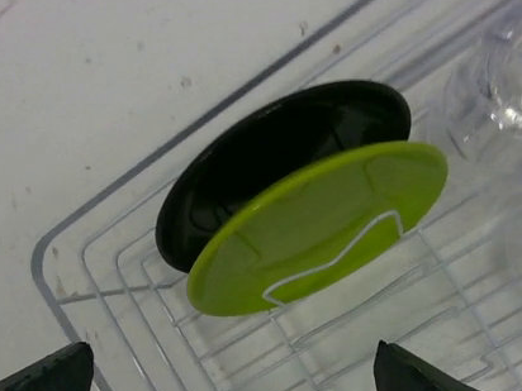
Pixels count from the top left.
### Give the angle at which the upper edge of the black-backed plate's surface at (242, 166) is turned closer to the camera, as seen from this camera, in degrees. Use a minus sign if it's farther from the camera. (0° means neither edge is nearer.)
44

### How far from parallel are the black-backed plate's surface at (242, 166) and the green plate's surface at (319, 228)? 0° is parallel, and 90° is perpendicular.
2°

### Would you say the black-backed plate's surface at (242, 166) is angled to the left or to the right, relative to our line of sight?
to the right

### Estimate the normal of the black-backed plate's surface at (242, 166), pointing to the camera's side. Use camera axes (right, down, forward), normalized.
(0.37, 0.69, -0.62)

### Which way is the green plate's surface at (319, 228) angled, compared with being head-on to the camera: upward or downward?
downward

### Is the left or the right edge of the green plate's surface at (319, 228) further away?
the right edge

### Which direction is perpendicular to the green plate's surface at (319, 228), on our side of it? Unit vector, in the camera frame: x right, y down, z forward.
(0.39, 0.71, -0.59)

